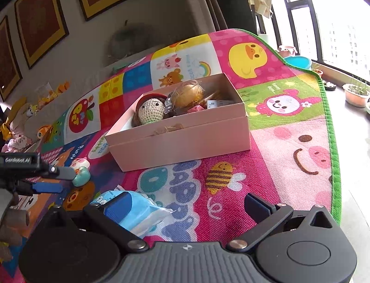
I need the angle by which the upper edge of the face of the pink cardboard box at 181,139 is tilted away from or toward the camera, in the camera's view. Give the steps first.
Normal (right, down, forward): x=-0.10, y=0.51, z=-0.86
Result: 30 deg toward
